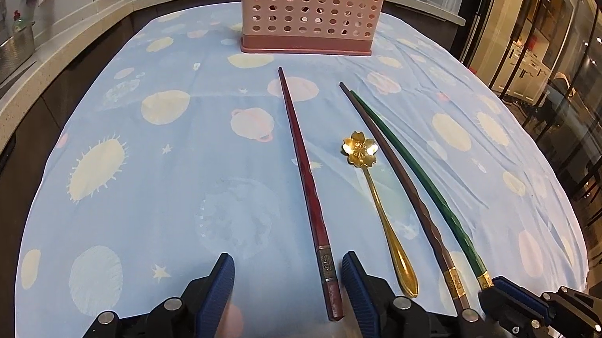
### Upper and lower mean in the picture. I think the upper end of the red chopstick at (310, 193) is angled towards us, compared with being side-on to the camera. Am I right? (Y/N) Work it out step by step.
Ends: upper (279, 67); lower (337, 320)
Axis, lower to upper (right, down, forward): x=-0.17, y=-0.76, z=0.62
Result: N

